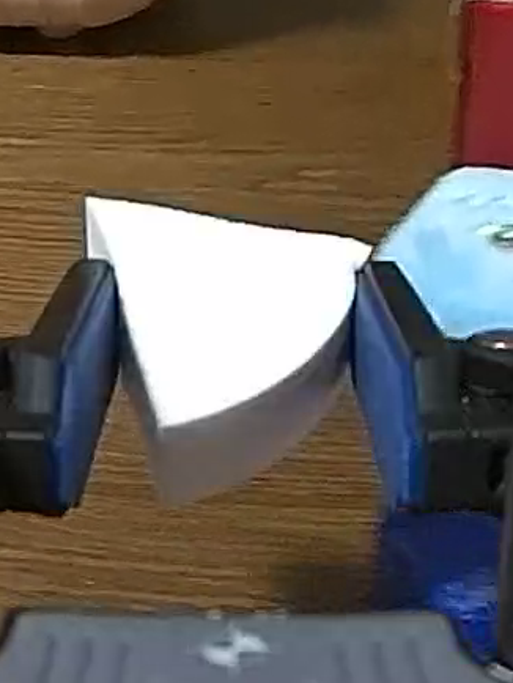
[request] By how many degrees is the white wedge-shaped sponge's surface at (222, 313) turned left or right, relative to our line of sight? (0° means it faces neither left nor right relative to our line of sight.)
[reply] 4 degrees right
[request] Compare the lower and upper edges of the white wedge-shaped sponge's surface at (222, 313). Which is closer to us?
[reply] the lower edge
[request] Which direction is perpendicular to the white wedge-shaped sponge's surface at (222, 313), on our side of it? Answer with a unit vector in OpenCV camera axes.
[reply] [0.07, -0.68, -0.73]
